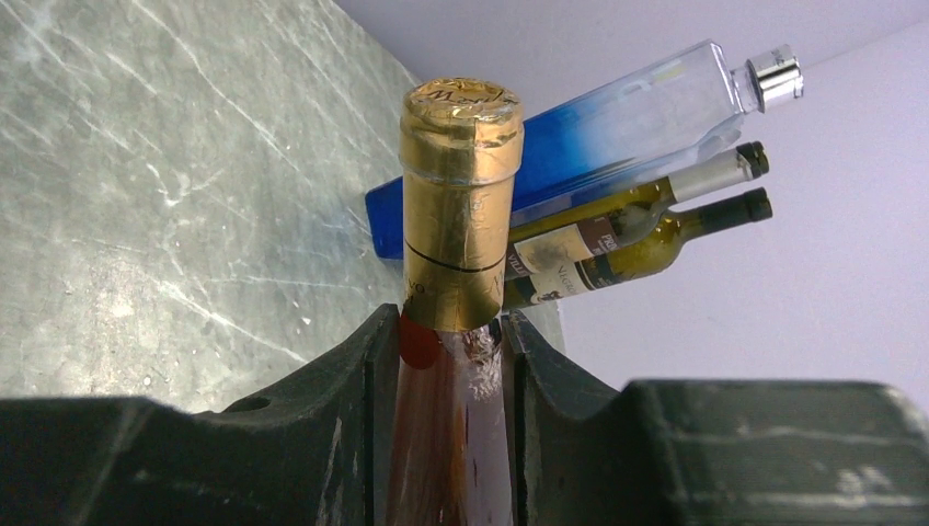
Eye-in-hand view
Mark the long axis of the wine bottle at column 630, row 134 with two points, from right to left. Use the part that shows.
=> column 796, row 57 and column 497, row 195
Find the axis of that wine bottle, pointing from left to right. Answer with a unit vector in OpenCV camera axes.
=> x=0.83, y=-0.34, z=-0.45
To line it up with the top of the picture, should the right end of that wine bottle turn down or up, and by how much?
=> Turn it down by 25 degrees.
